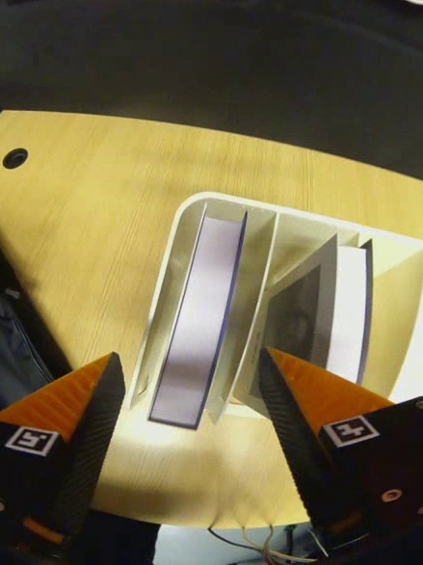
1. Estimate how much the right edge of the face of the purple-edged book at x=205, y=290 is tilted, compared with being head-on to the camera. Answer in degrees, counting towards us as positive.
3
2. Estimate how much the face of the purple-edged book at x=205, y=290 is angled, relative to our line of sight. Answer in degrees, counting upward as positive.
14
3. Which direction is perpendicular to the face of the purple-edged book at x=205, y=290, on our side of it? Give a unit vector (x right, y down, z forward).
(-0.03, -0.27, -0.96)
